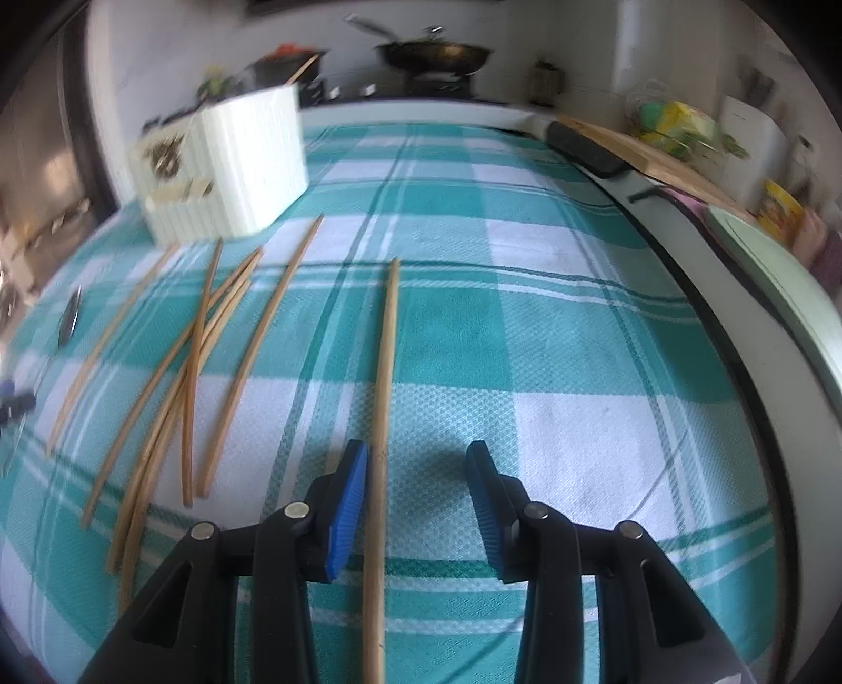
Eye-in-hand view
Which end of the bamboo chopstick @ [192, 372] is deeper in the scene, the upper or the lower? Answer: the upper end
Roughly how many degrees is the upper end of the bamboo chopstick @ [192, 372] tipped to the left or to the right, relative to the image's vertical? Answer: to the right by 7 degrees
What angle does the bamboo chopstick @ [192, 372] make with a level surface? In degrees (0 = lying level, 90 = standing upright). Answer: 1 degree
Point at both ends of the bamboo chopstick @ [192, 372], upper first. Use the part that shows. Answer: [220, 239] and [189, 507]
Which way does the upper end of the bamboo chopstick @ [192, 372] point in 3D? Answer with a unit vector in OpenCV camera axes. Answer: x=-0.34, y=-0.72, z=0.61
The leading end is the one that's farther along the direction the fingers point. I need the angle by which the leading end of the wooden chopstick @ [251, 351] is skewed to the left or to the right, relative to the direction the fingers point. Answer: to the right by 2 degrees
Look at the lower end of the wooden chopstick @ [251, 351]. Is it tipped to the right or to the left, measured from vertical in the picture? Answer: to the left
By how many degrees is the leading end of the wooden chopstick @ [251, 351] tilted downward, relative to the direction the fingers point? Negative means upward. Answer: -37
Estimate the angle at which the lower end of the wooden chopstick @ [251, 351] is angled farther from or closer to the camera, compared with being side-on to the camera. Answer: closer to the camera by 43 degrees
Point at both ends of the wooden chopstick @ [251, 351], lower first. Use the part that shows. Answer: [202, 497] and [323, 214]
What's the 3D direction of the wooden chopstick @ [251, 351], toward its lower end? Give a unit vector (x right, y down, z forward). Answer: x=-0.02, y=0.74, z=-0.67
